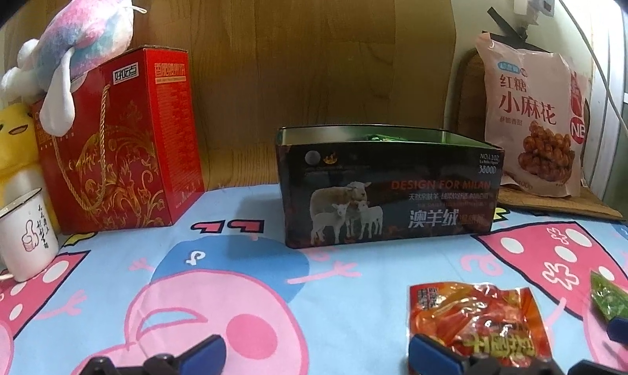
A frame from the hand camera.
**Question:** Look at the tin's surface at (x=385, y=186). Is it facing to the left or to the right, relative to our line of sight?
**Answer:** right

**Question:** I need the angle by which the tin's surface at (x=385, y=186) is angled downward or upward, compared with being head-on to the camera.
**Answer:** down by 19 degrees

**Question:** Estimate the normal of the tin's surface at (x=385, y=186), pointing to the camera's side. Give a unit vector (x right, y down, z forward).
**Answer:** [0.12, 0.30, -0.95]

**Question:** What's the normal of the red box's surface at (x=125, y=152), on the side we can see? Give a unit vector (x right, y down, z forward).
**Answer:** [0.00, 0.34, -0.94]

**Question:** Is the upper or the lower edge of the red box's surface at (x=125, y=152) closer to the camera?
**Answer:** upper

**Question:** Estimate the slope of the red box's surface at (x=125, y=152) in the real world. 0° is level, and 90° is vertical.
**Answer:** 89 degrees

